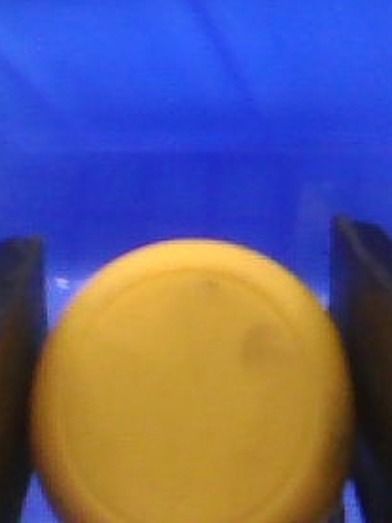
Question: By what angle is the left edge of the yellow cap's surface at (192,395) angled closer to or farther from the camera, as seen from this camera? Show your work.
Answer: Normal (right, down, forward): x=-0.04, y=-0.35, z=-0.94
Result: Farther from the camera by 3 deg

